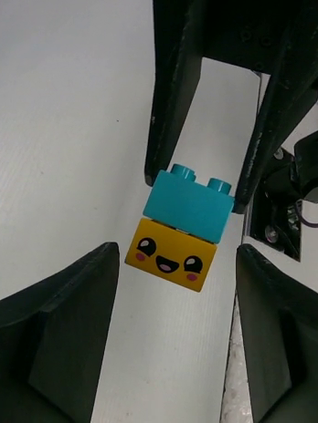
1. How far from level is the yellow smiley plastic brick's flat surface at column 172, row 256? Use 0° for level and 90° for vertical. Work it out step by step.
Normal (right, down, forward): x=-0.13, y=0.03, z=-0.99
Up: x=0.51, y=-0.29, z=-0.81
Result: 44 degrees
